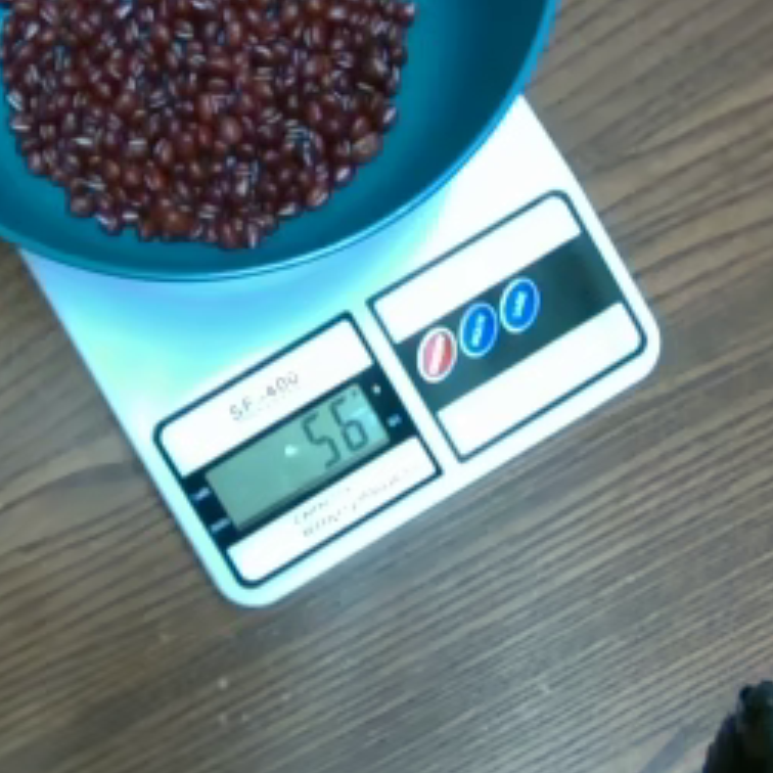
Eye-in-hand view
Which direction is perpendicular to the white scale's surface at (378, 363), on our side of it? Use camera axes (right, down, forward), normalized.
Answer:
[0.19, -0.01, -0.98]
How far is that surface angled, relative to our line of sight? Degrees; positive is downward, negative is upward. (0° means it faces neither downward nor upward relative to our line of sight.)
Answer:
-2
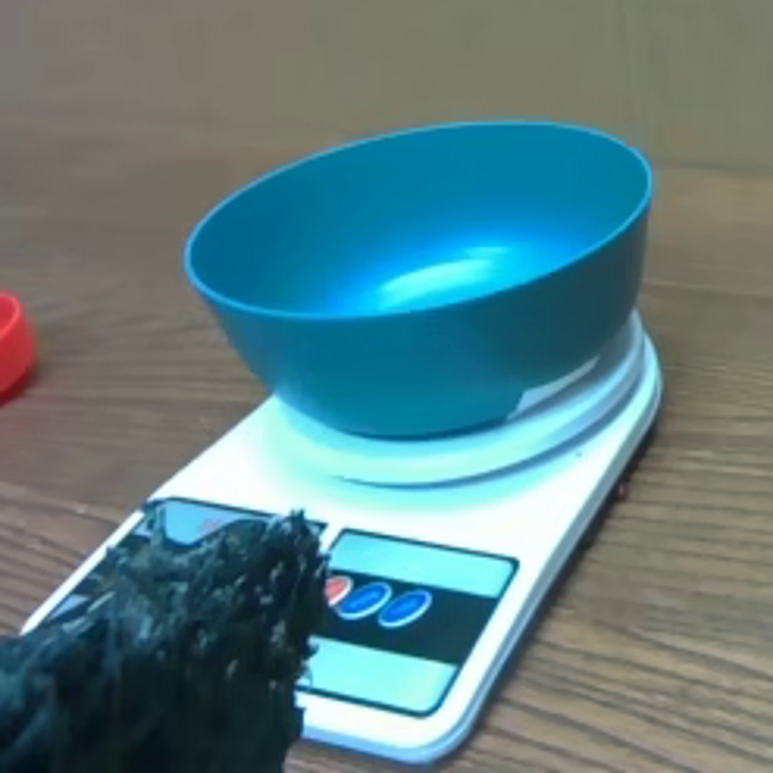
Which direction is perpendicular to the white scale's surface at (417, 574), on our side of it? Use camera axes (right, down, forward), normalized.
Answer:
[-0.27, -0.76, -0.59]
